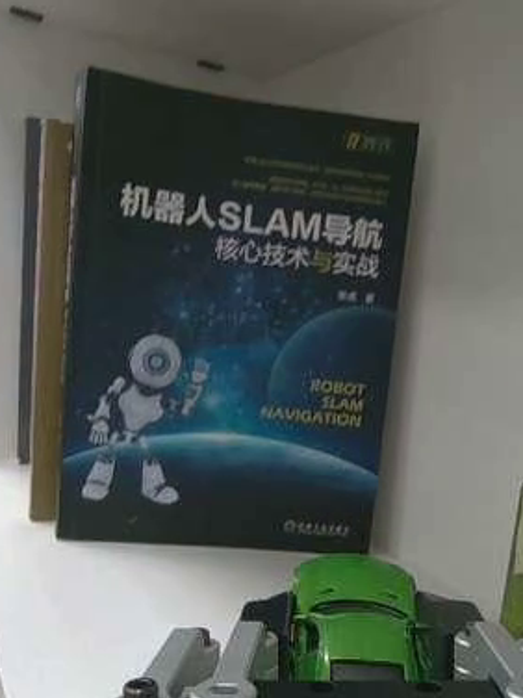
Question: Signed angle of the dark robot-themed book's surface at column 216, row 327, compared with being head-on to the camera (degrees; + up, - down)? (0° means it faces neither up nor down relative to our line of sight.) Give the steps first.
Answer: Normal (right, down, forward): [0.08, 0.07, -0.99]
Result: -2

